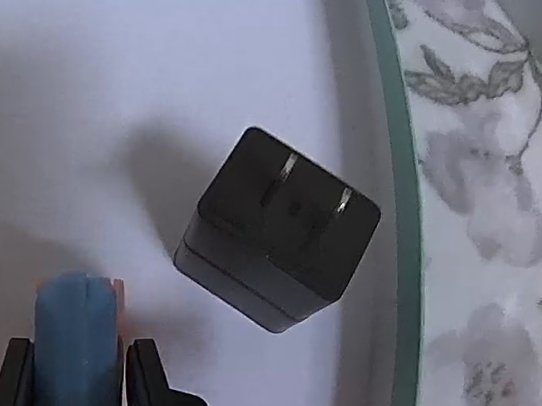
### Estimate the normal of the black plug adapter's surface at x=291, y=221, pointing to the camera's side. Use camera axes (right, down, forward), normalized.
[0.21, -0.32, -0.93]

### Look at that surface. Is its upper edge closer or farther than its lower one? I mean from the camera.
farther

